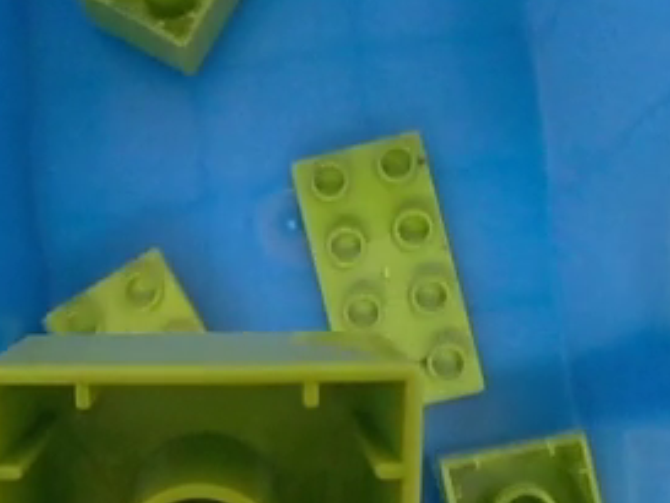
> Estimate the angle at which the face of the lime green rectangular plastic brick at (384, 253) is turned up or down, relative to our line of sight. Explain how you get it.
Normal (right, down, forward): [-0.01, -0.18, -0.98]
Result: 10° up
